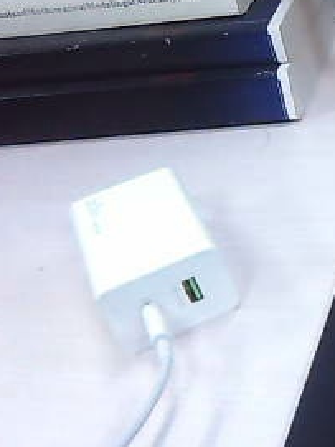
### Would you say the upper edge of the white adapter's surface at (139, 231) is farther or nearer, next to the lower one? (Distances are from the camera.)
farther

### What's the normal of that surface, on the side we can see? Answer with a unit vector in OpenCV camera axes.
[-0.34, -0.76, -0.55]

